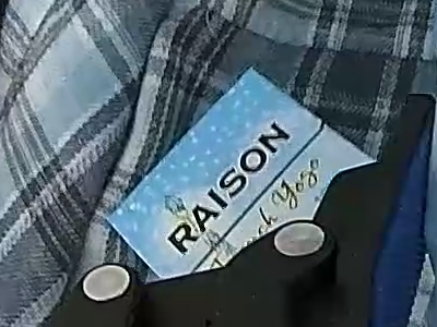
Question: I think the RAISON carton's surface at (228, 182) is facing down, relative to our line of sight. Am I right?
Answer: no

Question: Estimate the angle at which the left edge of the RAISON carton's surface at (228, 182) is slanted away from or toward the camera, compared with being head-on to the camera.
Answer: 19 degrees away

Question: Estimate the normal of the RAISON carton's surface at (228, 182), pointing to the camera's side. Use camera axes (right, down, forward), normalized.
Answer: [-0.31, -0.37, -0.88]

